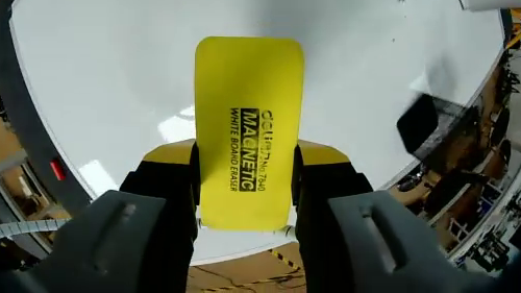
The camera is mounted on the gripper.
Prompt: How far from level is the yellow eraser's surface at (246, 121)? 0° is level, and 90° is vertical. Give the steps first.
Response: Normal (right, down, forward): x=0.08, y=0.32, z=-0.94
Up: x=0.06, y=0.47, z=-0.88
Result: 10°.

